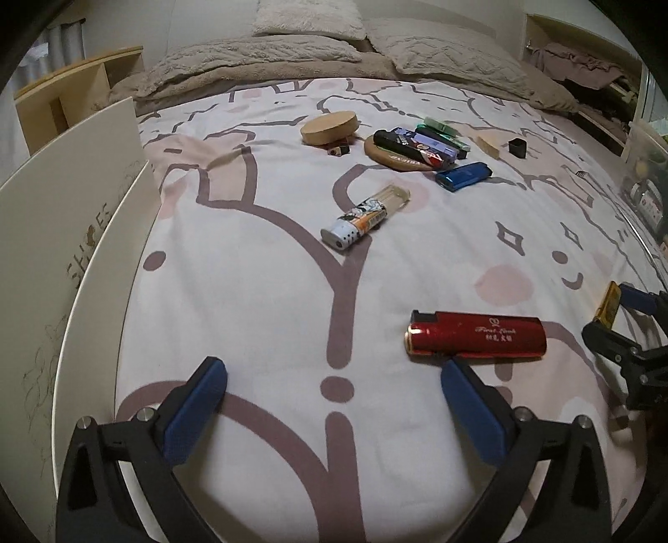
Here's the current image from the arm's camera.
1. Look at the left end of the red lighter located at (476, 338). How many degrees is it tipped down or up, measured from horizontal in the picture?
5° up
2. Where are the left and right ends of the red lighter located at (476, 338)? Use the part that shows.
(405, 330) and (547, 342)
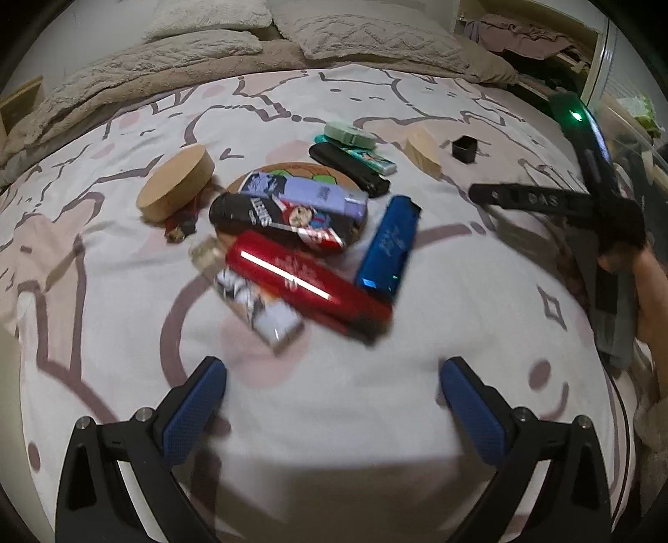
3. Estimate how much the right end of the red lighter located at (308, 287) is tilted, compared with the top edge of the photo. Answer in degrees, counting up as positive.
-31
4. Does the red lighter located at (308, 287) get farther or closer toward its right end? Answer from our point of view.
closer
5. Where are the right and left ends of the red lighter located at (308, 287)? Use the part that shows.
(384, 332) and (233, 242)
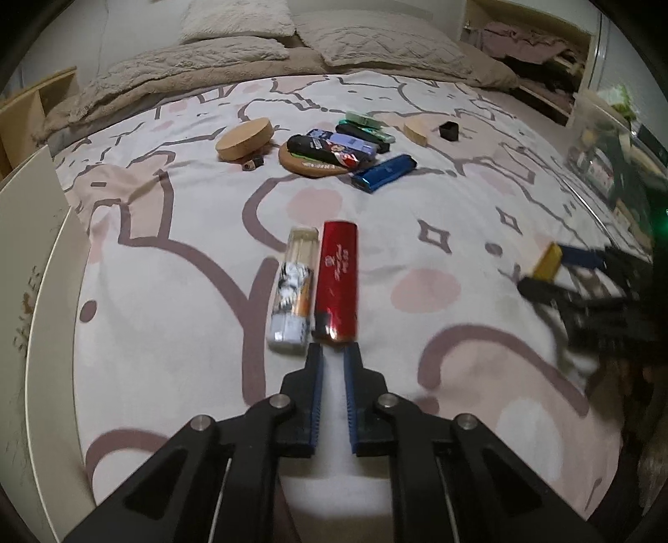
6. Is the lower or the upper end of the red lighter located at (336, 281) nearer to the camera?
the lower end
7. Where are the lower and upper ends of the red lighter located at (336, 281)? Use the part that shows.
(333, 342) and (340, 220)
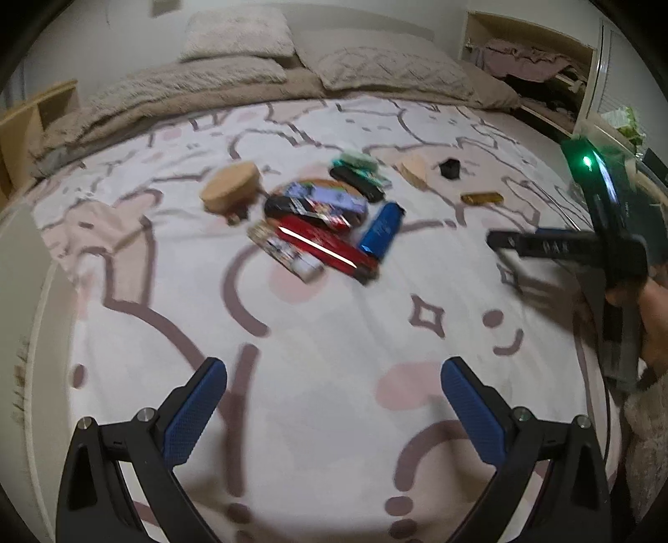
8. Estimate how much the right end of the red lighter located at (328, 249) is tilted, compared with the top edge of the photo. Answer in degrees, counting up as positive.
-30
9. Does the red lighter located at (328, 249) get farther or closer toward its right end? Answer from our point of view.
closer
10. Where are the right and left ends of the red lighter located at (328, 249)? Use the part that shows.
(376, 276) and (280, 222)
